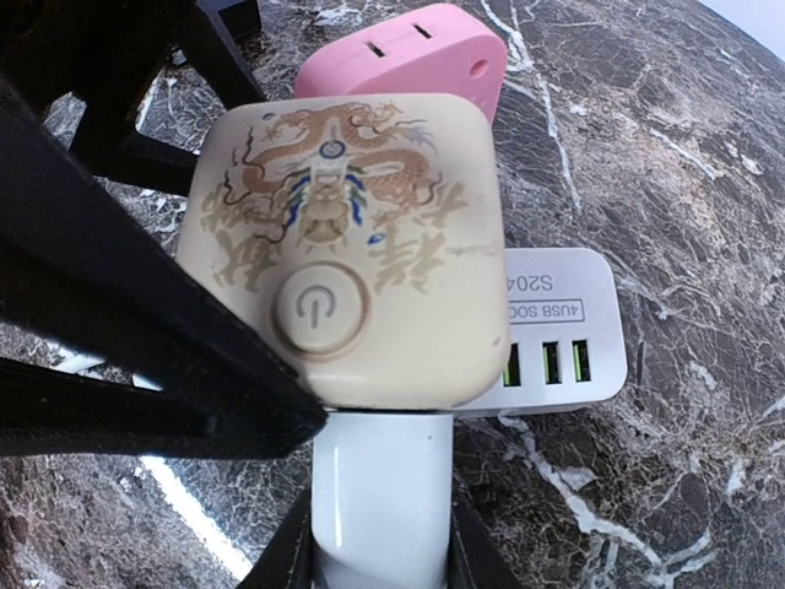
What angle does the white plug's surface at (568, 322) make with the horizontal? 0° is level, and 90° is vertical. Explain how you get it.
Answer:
Normal (right, down, forward): (-0.11, -0.30, -0.95)
Up: (-0.08, -0.34, -0.94)
Result: 3 degrees
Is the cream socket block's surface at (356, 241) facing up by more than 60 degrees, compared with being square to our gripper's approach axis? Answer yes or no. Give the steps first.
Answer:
Normal (right, down, forward): (-0.06, -0.29, -0.96)
Fingers: (-0.02, -0.43, 0.90)
Result: no
